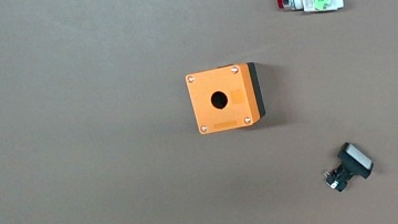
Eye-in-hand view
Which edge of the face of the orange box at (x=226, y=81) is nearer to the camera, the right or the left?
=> Right.
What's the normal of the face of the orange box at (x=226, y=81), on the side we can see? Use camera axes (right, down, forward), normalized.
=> (-0.43, 0.14, -0.89)
